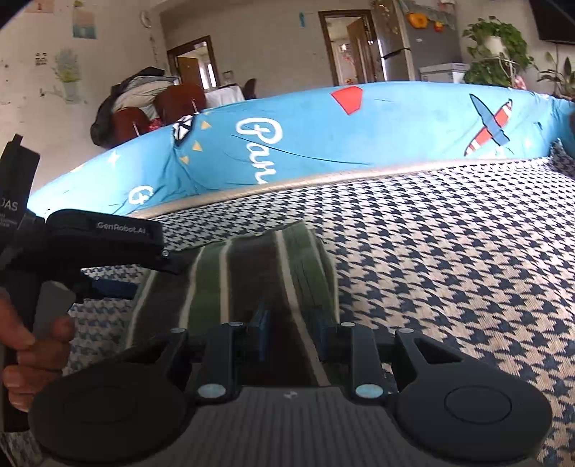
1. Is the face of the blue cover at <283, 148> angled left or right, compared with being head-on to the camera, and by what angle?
8 degrees left
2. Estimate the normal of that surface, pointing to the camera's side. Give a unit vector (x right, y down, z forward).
(-0.12, 0.17, -0.98)
